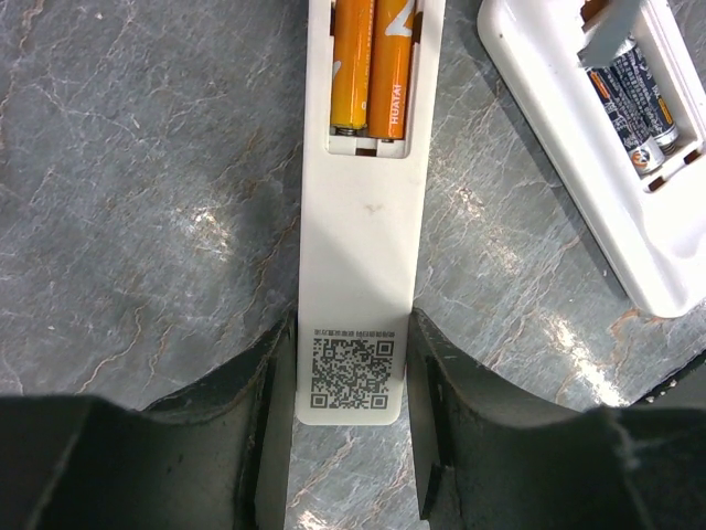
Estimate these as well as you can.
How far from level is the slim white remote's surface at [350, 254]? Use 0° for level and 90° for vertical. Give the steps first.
Normal (right, down, forward): x=0.07, y=0.29, z=-0.96
Up: x=0.13, y=0.27, z=-0.95
Result: 4 degrees

